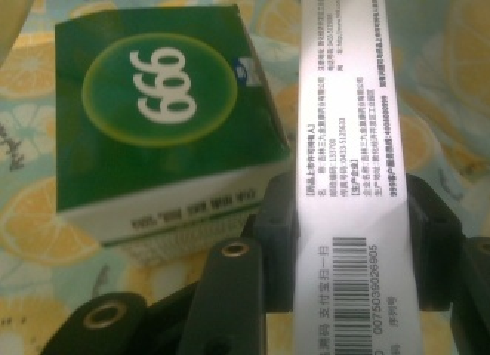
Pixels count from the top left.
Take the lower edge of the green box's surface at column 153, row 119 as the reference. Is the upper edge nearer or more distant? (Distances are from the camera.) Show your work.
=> Normal (right, down, forward): x=-0.05, y=-0.41, z=-0.91
Result: more distant
